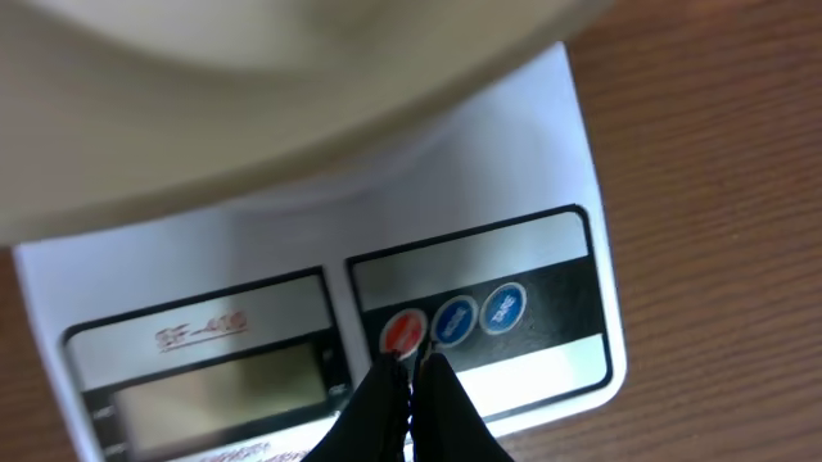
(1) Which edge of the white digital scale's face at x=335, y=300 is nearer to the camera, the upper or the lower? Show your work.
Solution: Normal (right, down, forward): (0.11, 0.09, -0.99)
Result: Upper.
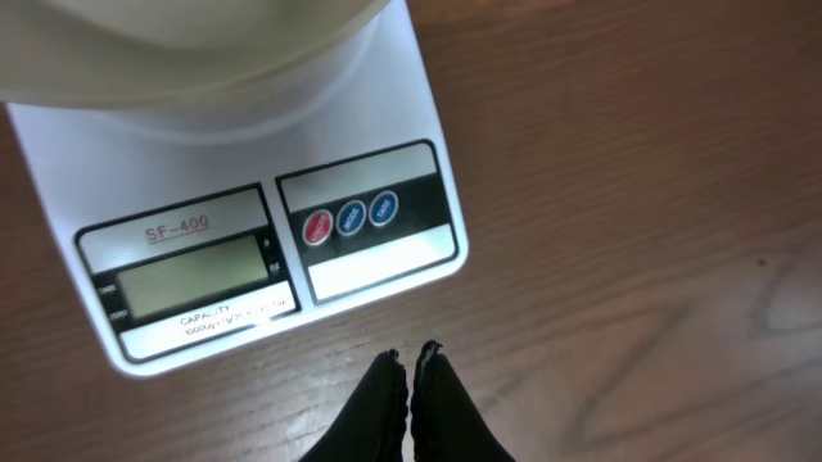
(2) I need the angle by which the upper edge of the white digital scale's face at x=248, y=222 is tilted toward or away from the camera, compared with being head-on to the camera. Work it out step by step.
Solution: Normal (right, down, forward): (0.27, 0.11, -0.96)
Result: Toward by 5 degrees.
